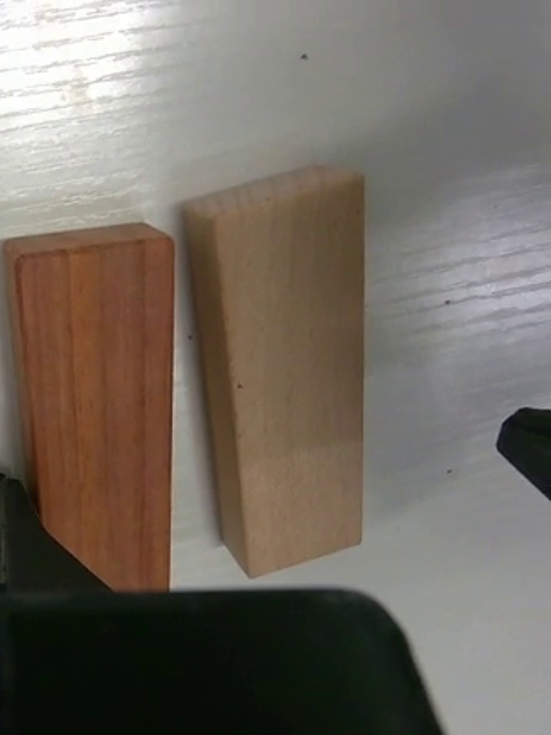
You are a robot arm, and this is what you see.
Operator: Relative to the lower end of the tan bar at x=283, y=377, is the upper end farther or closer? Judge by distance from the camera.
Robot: closer
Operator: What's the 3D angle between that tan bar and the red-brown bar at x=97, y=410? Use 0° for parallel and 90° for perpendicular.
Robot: 6°
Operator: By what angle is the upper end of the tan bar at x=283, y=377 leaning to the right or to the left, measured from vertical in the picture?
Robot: 4° left
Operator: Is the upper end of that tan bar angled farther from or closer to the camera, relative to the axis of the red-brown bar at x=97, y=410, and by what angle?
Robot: 2° closer
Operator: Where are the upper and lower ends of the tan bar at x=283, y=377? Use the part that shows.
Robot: x=267, y=174 and x=297, y=578
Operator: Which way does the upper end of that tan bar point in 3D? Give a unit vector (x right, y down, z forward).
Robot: (-0.08, -0.89, -0.46)
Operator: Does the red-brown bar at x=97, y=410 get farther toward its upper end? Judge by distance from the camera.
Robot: no
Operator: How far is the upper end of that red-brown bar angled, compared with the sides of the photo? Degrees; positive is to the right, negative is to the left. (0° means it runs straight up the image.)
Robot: -6
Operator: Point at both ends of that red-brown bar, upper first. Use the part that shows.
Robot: x=79, y=230 and x=114, y=592
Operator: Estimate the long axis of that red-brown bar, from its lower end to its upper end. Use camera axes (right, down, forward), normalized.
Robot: (0.03, -0.90, -0.42)
